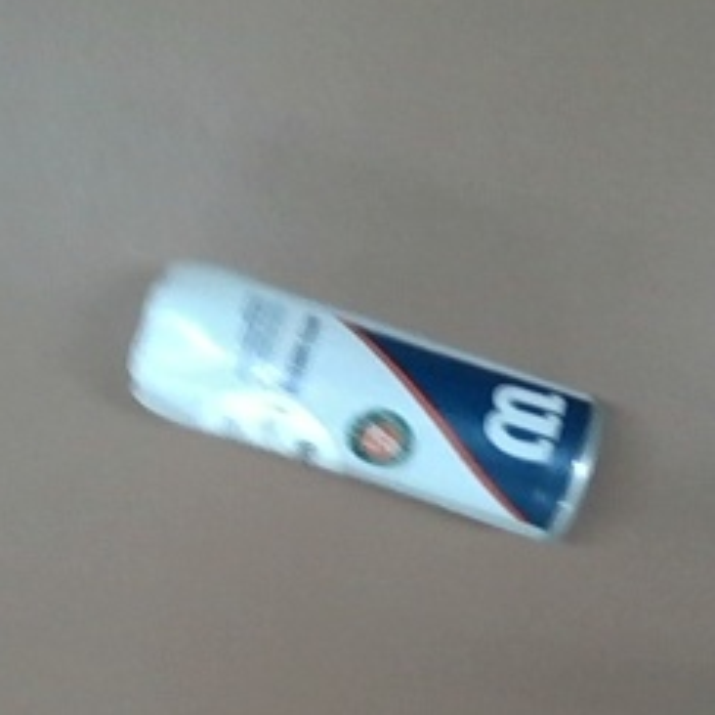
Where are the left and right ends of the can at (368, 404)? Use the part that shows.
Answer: (140, 326) and (588, 480)
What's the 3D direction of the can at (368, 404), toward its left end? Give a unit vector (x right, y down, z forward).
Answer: (-0.95, -0.32, 0.08)
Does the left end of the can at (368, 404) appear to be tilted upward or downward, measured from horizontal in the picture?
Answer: up
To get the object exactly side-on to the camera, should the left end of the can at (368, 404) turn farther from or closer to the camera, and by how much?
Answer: turn it 3 degrees closer to the camera
